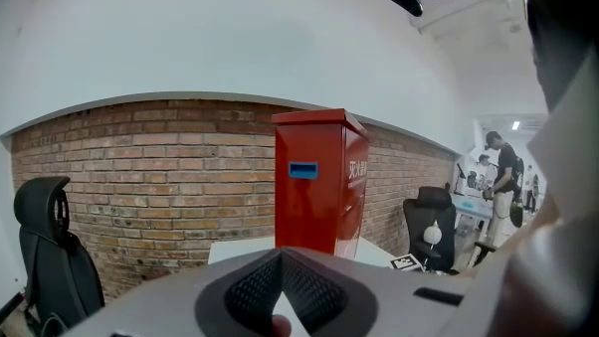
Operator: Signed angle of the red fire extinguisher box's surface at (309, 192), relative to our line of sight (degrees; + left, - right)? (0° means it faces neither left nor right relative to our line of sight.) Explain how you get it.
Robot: Normal (right, down, forward): (-0.53, 0.05, -0.85)
Result: 29
